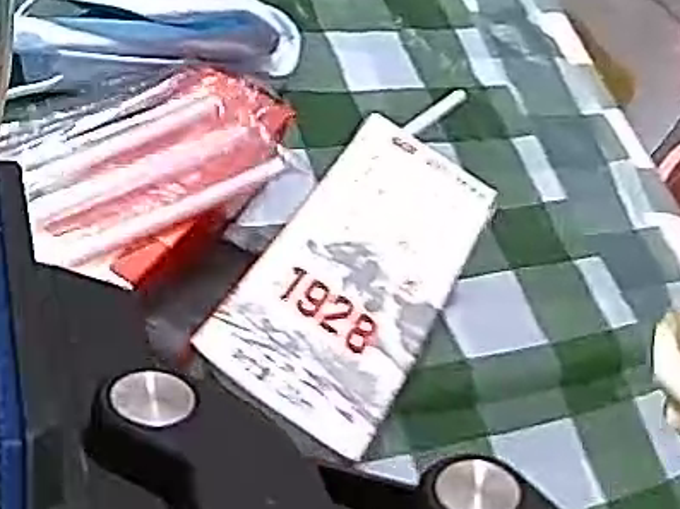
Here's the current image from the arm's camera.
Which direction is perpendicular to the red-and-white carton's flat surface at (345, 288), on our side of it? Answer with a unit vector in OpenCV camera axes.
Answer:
x=0.45, y=-0.63, z=-0.64
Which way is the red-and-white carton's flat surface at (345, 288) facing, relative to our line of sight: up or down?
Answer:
Up.
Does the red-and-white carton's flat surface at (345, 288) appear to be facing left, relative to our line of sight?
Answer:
No.
